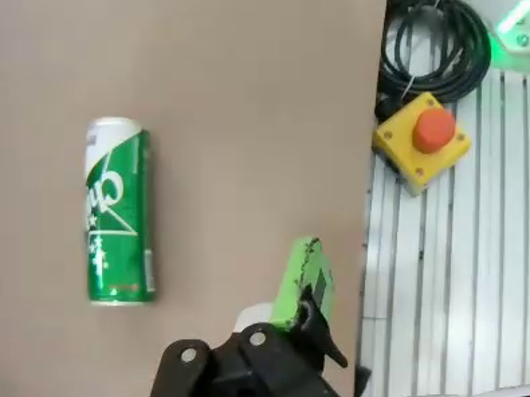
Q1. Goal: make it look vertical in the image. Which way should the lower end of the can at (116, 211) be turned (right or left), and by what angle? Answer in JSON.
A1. {"turn": "none", "degrees": 0}

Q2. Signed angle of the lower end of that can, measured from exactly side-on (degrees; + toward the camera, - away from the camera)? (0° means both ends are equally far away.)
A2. 8

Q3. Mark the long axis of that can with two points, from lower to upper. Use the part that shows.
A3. (120, 305) and (119, 117)

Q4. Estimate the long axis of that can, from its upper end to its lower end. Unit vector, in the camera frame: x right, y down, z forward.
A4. (0.05, 0.99, -0.16)

